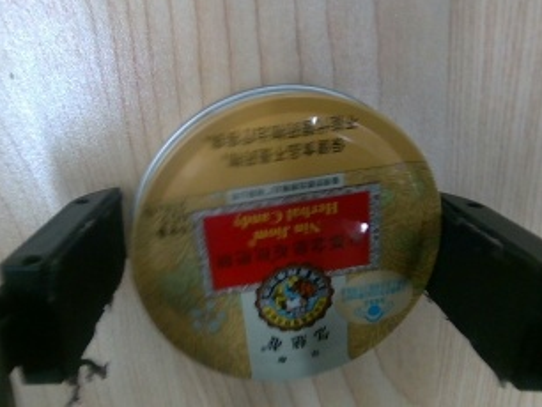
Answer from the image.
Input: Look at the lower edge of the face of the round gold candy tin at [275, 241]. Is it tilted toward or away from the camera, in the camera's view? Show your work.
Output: Normal (right, down, forward): (0.20, 0.35, -0.92)
Result: Away from the camera.
